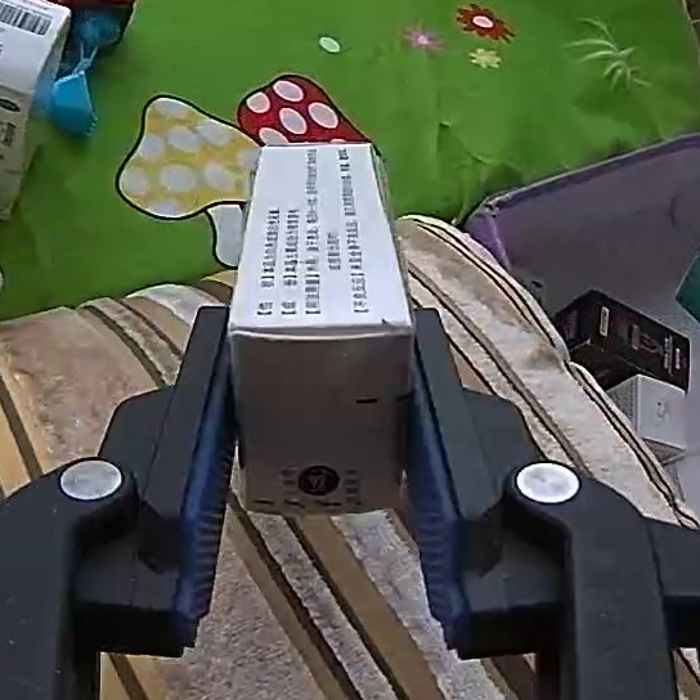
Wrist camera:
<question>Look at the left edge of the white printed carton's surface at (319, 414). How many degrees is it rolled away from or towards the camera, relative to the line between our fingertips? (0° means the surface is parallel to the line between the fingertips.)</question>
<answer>Away by 1 deg.</answer>
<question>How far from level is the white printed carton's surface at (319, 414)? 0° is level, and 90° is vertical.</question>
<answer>54 deg.</answer>
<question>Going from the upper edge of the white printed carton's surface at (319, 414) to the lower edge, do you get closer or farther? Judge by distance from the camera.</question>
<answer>Farther.</answer>
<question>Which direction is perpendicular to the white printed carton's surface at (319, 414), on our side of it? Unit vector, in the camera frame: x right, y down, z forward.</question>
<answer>x=0.04, y=0.45, z=-0.89</answer>
